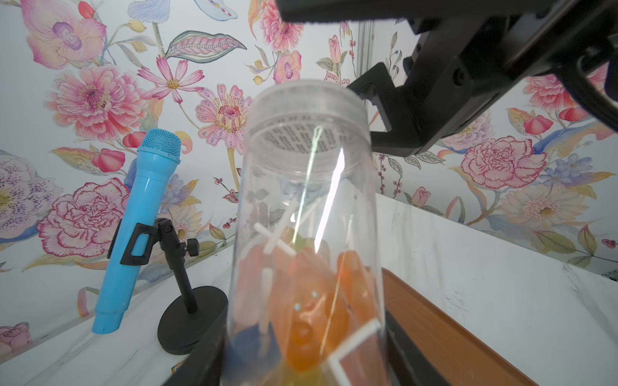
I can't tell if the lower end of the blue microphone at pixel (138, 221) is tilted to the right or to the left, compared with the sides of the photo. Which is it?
Left.
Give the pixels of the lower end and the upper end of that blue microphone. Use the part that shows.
(102, 333) and (167, 131)
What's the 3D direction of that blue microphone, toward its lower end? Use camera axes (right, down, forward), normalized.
x=-0.20, y=0.97, z=-0.16
